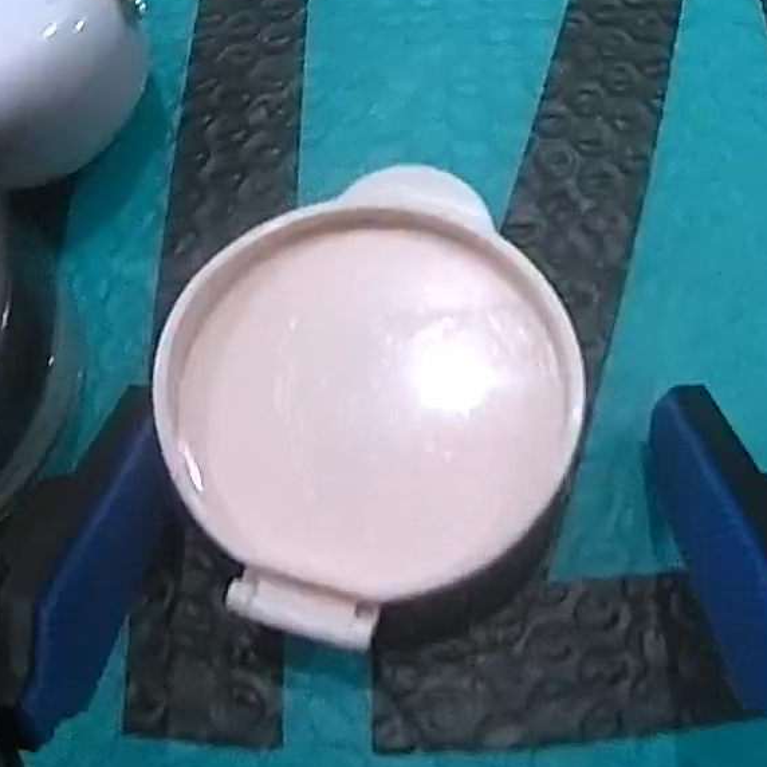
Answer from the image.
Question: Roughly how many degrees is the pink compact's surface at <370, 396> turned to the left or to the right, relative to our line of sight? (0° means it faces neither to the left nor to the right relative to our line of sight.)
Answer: 4 degrees left

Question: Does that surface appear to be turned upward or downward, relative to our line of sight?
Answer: up

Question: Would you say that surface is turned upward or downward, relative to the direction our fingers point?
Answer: up

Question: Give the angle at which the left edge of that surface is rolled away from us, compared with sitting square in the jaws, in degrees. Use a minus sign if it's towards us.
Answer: 2

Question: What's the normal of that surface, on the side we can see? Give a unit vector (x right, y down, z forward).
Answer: (-0.06, -0.26, -0.96)

